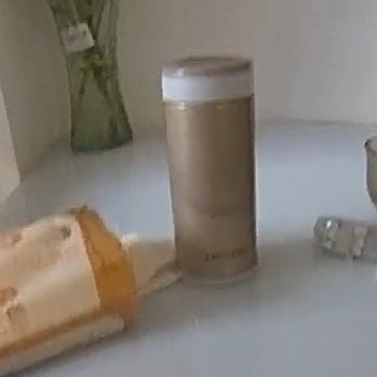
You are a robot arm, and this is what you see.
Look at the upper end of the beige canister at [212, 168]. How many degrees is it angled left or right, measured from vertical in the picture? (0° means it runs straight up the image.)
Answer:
left by 2°
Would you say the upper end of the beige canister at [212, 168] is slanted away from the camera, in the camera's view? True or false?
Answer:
false
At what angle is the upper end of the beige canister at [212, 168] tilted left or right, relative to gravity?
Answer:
right by 1°
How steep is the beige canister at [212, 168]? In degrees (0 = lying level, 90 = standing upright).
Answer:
89°
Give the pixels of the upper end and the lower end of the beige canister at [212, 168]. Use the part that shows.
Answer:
[209, 56] and [217, 282]
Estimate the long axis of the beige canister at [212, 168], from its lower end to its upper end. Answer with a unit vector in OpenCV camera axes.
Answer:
[-0.07, -0.93, -0.36]
